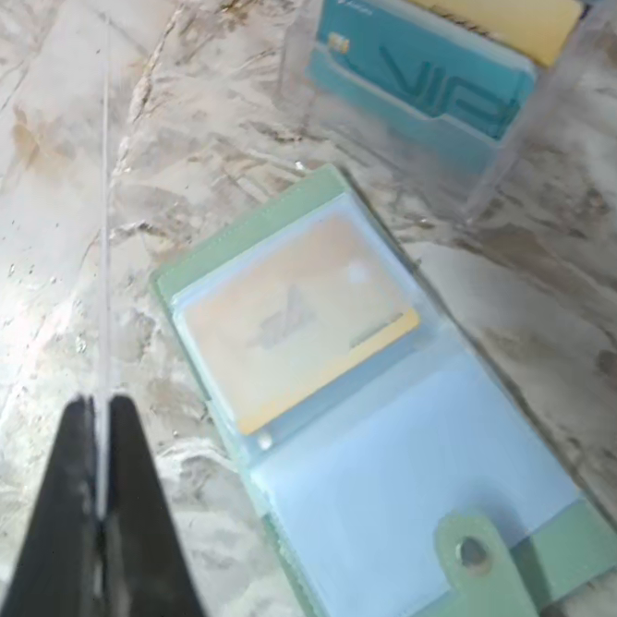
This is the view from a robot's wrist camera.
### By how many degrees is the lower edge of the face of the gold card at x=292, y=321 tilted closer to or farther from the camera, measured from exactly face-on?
14° closer

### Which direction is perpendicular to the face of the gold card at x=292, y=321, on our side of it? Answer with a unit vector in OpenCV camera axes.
[-0.08, -0.25, -0.96]

